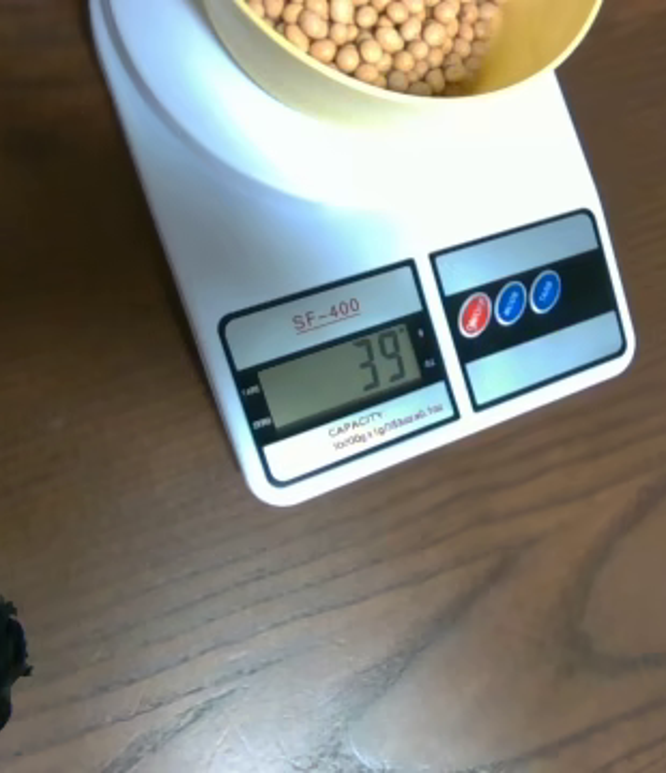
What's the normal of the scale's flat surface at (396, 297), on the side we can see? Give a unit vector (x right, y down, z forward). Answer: [0.28, -0.01, -0.96]
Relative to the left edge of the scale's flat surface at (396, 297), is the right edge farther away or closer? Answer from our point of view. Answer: farther away
